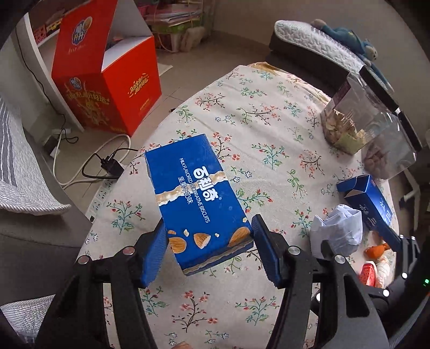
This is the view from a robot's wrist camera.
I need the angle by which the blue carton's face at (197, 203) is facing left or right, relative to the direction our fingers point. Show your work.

Normal (right, down, forward): (0.08, -0.47, -0.88)
Fingers: (-0.03, -0.25, 0.97)
Result: 4° right

